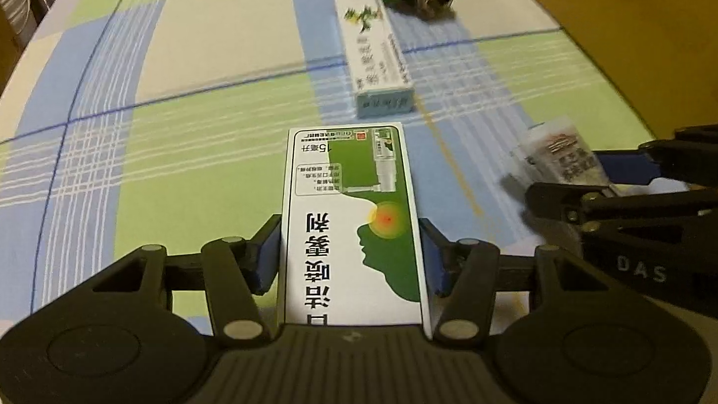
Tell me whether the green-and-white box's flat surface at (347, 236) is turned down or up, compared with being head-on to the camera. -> up
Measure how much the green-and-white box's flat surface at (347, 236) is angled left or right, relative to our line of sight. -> 3° left
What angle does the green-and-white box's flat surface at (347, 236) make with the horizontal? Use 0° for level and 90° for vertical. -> 2°
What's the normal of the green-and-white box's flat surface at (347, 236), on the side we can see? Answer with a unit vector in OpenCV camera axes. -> x=-0.01, y=-0.48, z=-0.88
